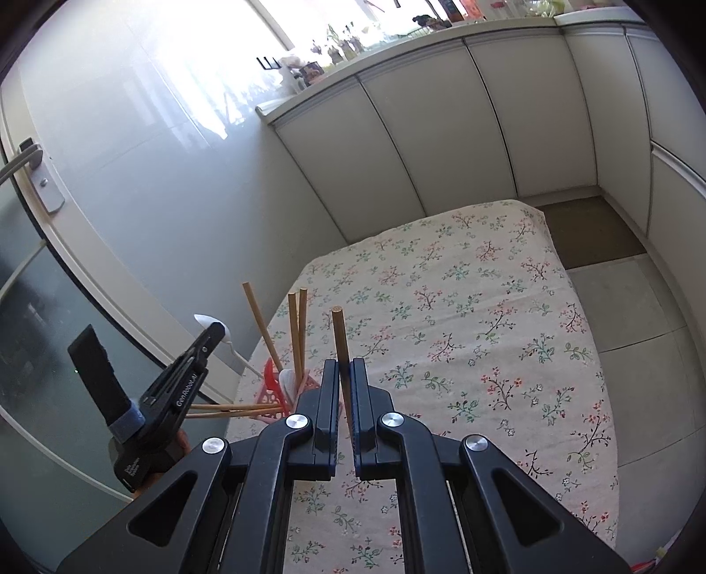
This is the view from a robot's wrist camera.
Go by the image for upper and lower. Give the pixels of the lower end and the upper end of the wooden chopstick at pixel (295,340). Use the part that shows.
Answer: (300,387) and (291,292)
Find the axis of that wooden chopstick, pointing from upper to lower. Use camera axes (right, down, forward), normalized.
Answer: (-0.01, 0.96, 0.28)
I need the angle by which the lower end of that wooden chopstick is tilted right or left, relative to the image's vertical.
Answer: 5° right.
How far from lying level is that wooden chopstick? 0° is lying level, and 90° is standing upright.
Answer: 54°.
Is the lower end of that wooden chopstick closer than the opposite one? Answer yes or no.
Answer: No.
